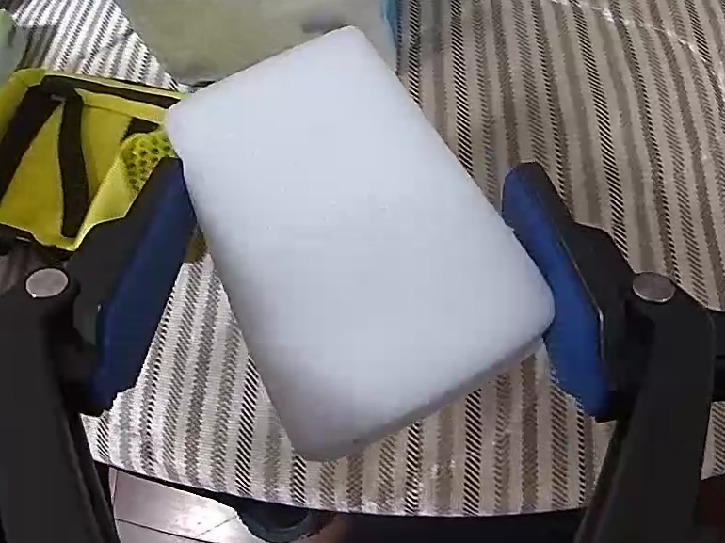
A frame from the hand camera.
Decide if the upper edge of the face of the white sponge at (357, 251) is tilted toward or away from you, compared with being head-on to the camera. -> away
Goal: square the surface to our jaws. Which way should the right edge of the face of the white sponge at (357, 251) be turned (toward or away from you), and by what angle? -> turn it away from me by 7 degrees
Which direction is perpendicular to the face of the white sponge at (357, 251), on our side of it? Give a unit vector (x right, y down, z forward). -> x=-0.10, y=-0.31, z=-0.94
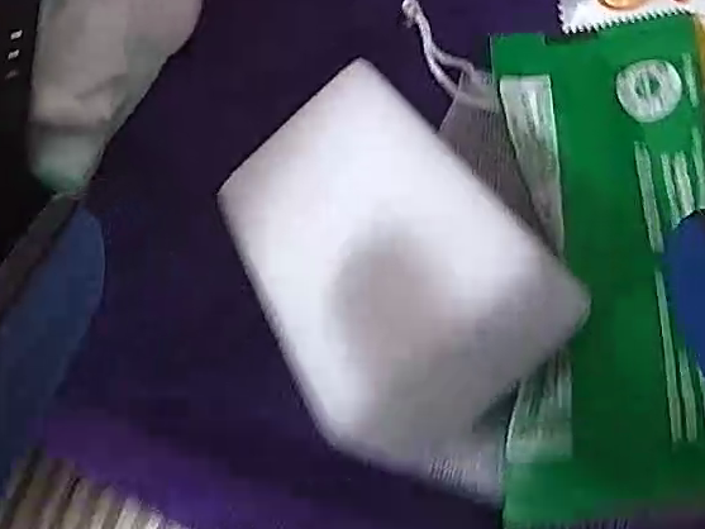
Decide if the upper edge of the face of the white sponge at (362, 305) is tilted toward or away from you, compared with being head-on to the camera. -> away
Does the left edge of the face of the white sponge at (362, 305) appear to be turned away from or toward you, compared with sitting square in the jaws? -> away
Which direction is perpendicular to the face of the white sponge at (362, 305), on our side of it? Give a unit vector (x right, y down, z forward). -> x=-0.61, y=-0.33, z=-0.73
